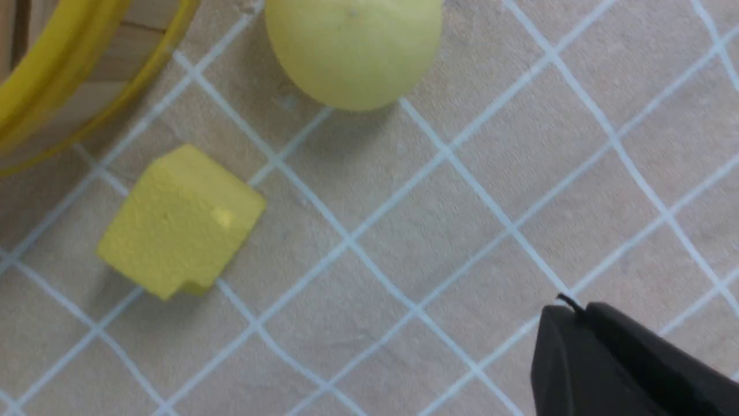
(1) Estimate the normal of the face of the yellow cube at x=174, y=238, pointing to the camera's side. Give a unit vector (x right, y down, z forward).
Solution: [0.00, 0.17, -0.98]
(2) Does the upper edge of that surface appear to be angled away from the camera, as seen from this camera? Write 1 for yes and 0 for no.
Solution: 0
